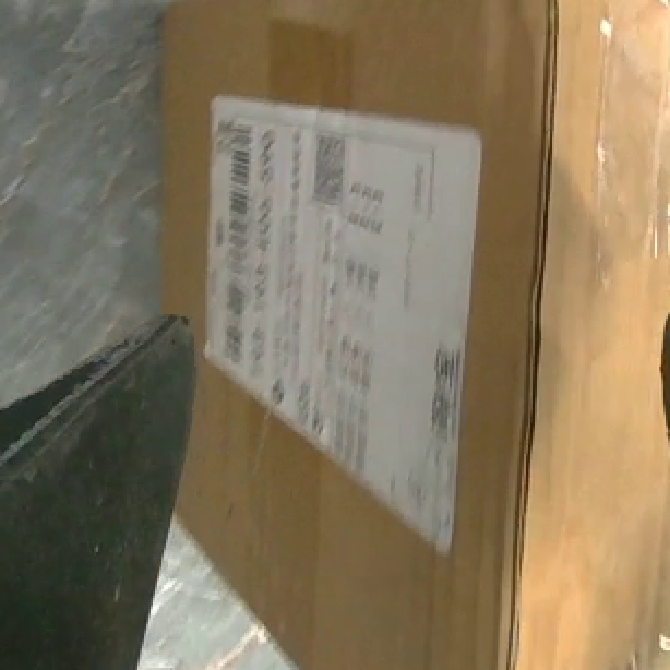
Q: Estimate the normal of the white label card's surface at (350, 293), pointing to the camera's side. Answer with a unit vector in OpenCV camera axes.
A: [-0.89, 0.07, -0.45]
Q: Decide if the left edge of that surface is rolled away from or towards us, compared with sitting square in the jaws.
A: Away
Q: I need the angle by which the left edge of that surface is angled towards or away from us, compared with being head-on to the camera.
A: 62° away
